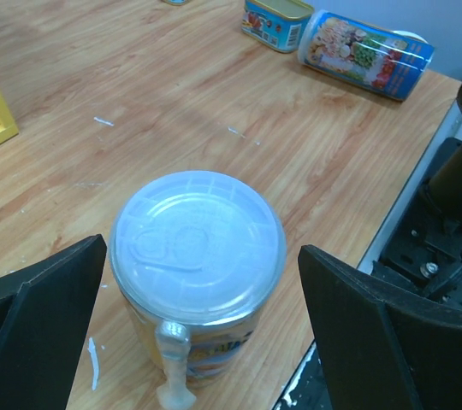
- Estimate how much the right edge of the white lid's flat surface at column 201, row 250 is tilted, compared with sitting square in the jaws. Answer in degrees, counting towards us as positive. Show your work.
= Normal (right, down, forward): (0.08, -0.51, -0.86)
Line between the fingertips: (1.00, 0.02, 0.07)
Result: 0
